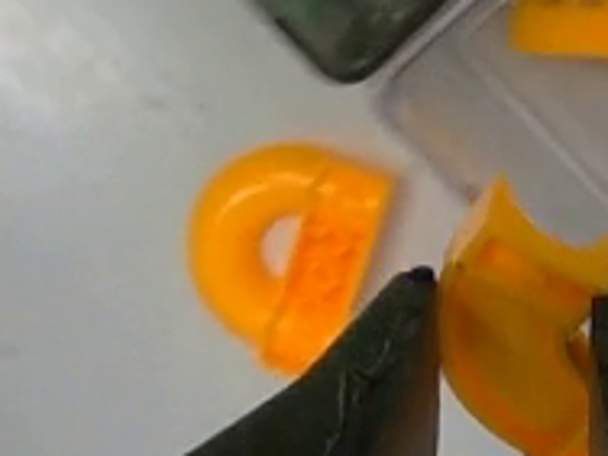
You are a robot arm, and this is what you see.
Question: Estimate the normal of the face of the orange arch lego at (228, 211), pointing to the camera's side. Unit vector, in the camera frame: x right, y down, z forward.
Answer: (-0.32, 0.20, -0.92)

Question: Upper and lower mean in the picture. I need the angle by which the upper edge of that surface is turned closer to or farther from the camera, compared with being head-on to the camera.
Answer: 12° closer to the camera

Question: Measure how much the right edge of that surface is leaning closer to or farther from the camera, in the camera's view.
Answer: 22° closer to the camera

